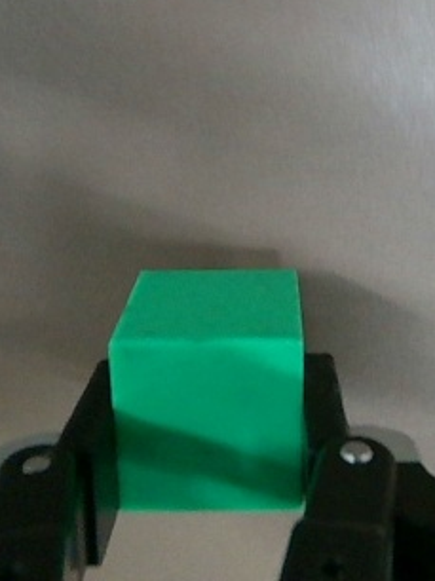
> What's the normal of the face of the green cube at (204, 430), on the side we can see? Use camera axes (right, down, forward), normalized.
[-0.06, 0.28, -0.96]
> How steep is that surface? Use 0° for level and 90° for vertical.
6 degrees
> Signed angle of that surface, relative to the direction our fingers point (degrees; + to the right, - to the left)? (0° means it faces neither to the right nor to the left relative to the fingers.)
-1
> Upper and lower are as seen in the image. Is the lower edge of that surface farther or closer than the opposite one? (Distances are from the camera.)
farther
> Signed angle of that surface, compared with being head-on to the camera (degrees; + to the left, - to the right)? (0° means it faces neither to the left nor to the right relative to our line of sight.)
5
